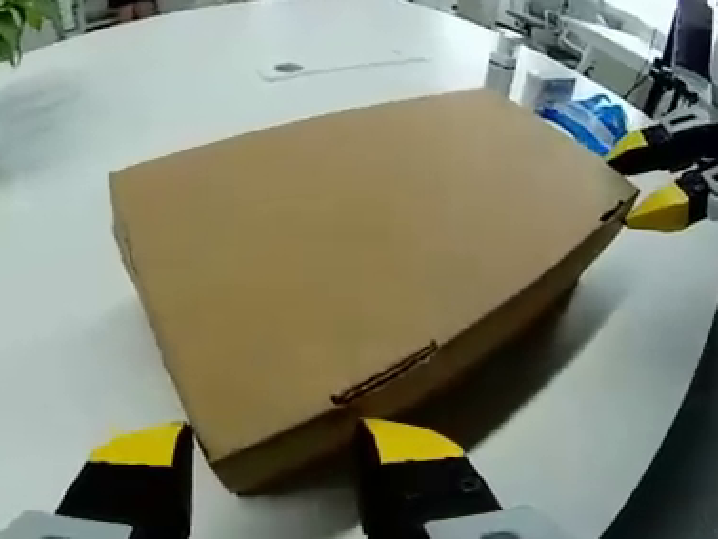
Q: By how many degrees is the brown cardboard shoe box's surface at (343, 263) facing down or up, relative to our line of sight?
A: Up by 42°
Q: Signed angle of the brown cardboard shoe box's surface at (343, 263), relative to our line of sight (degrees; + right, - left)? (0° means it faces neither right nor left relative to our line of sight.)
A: 9
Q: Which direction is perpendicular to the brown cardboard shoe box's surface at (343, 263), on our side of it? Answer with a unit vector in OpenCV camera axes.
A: [0.14, -0.66, -0.74]
